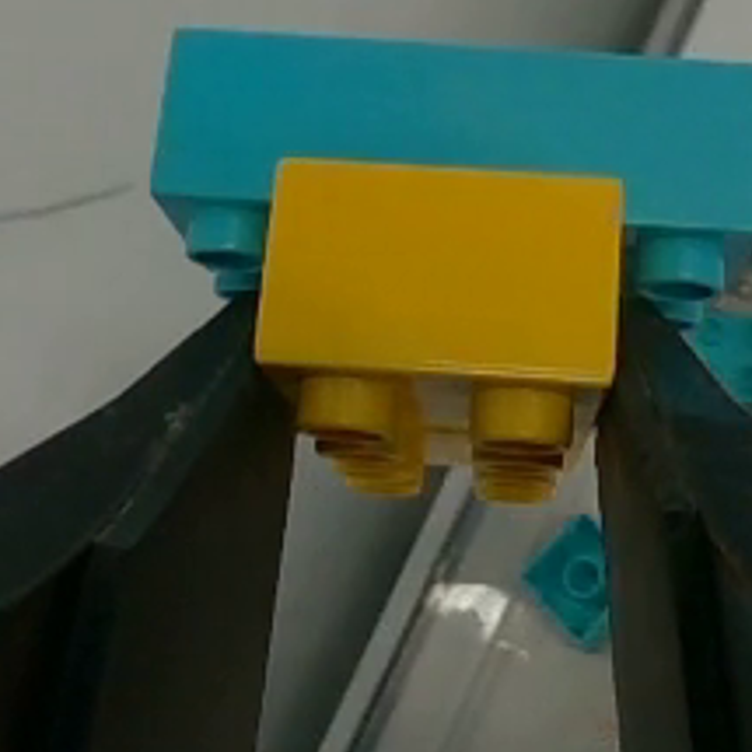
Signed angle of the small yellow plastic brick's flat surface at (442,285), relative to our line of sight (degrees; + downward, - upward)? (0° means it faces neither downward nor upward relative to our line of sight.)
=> -13
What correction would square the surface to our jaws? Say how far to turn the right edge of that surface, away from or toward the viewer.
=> turn it 1° away from the viewer
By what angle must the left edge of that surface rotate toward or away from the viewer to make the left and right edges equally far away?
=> turn it 4° toward the viewer
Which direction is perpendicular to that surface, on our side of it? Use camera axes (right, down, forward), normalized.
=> [-0.11, -0.16, -0.98]
